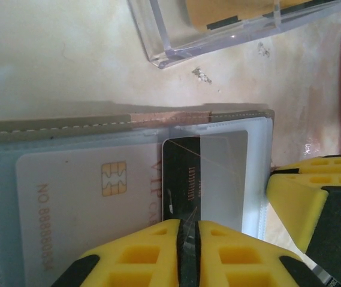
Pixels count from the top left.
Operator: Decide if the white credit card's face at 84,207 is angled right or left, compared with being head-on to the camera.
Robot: right
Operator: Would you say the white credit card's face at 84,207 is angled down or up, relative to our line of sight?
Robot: down
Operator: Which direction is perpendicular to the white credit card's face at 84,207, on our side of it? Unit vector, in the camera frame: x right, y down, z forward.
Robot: [0.56, 0.13, -0.82]
